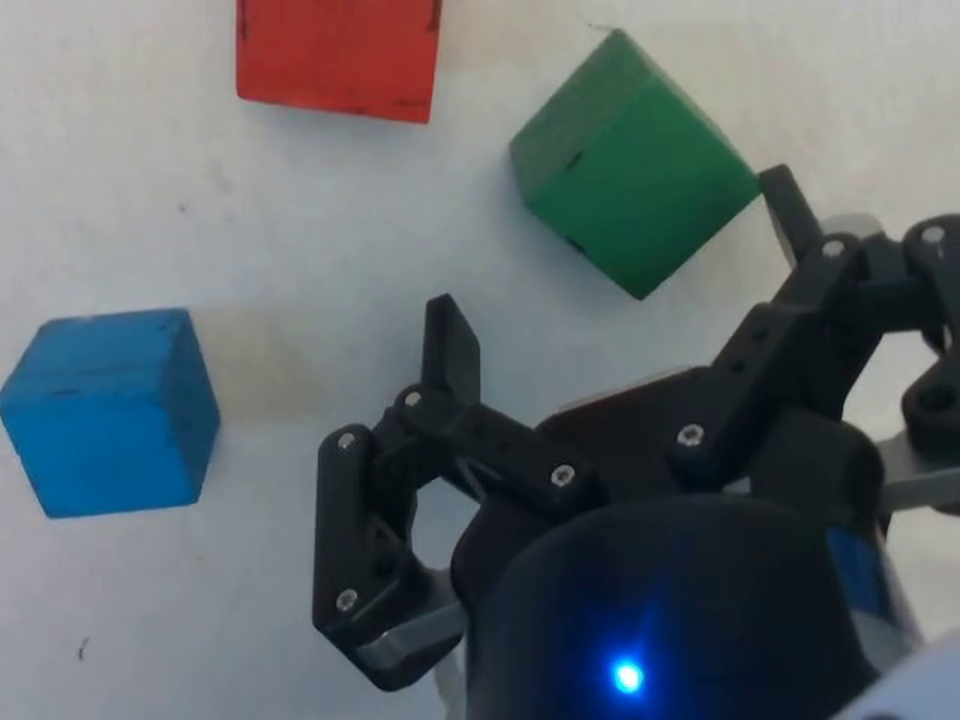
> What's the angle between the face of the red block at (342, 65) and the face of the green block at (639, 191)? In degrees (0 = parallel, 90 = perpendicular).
2°.
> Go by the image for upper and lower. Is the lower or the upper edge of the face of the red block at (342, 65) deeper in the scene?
Lower.
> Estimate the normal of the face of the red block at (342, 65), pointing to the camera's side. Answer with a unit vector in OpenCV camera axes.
x=0.08, y=0.57, z=-0.82
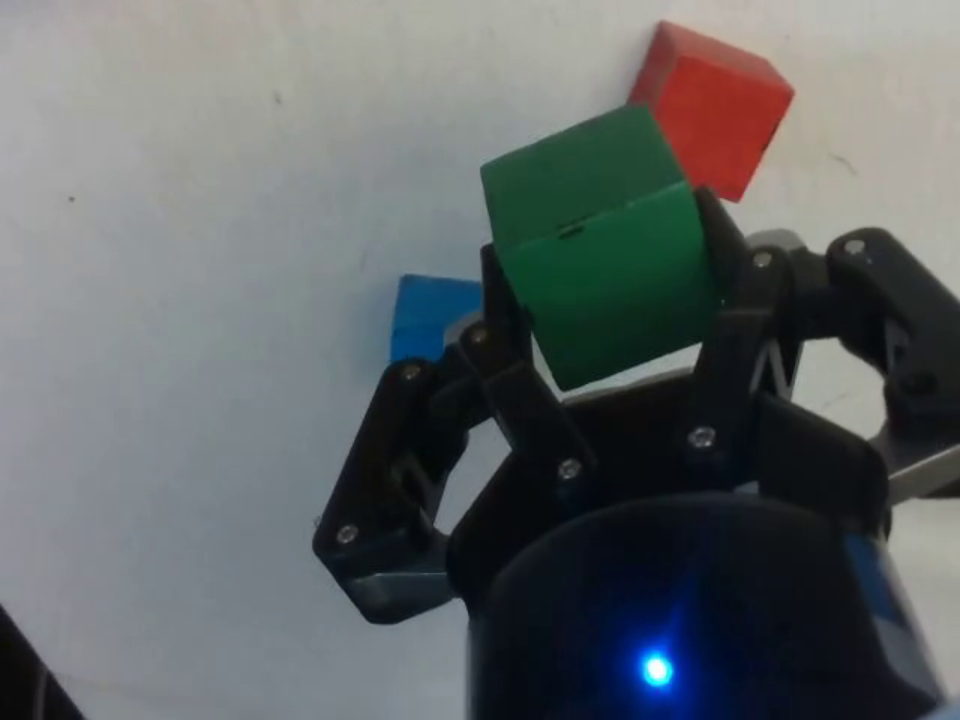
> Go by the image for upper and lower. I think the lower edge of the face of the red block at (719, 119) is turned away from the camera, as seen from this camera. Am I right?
Yep.
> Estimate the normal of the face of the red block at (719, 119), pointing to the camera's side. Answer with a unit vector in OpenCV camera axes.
x=-0.02, y=0.55, z=-0.83
